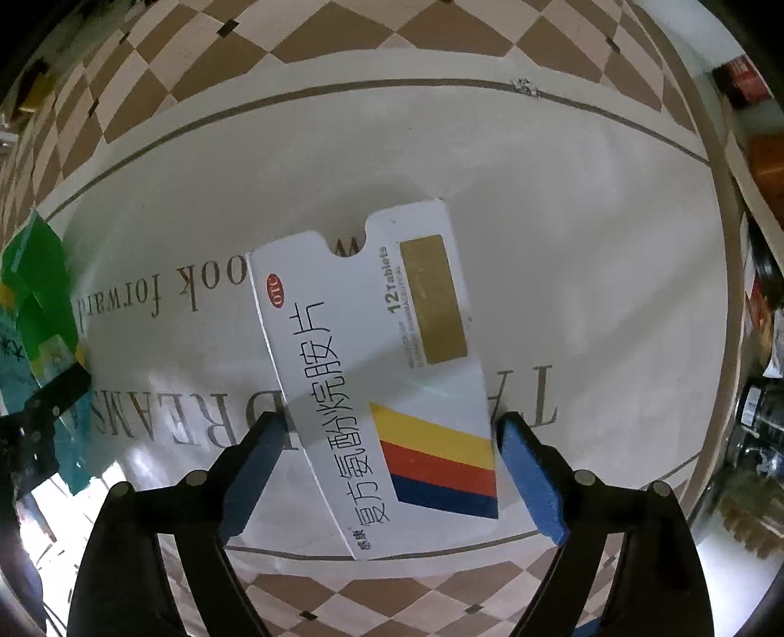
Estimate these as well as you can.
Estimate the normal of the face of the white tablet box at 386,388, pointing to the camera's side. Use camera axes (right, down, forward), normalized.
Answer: (0.03, 0.10, -0.99)
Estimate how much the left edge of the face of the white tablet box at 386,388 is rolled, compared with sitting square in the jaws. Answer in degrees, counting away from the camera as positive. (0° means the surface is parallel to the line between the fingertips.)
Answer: -1
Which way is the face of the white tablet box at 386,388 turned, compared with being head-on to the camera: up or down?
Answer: Down
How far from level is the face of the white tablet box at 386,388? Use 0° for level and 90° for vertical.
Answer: 1 degree
